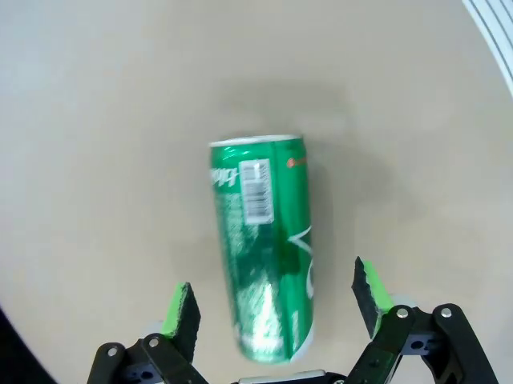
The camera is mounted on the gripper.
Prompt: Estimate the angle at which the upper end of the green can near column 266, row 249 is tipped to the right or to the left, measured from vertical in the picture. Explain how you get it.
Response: Ends: upper column 258, row 136; lower column 273, row 363
Result: 4° to the left

